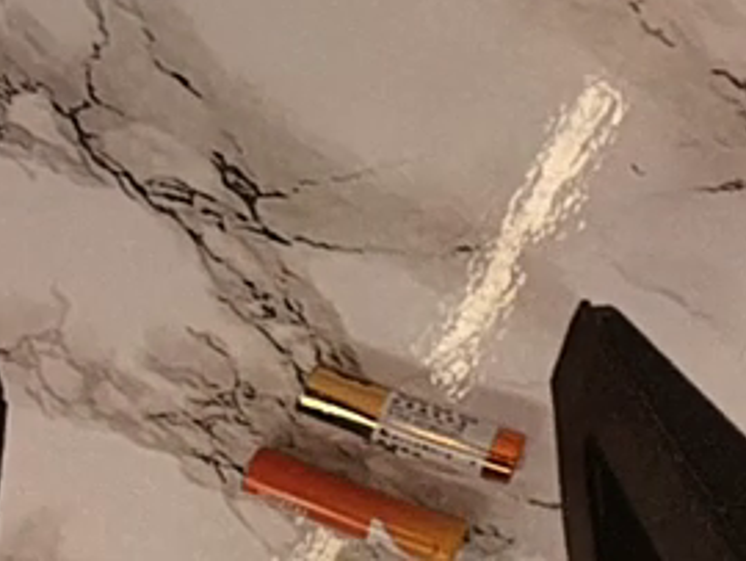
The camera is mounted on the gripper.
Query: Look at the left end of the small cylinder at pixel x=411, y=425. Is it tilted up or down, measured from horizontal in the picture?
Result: up
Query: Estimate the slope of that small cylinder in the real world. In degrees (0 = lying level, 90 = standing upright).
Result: 3 deg
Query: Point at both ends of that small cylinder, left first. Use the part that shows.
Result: x=305, y=386 and x=520, y=460
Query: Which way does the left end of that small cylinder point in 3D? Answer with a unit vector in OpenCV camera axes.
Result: [-0.93, -0.34, 0.13]
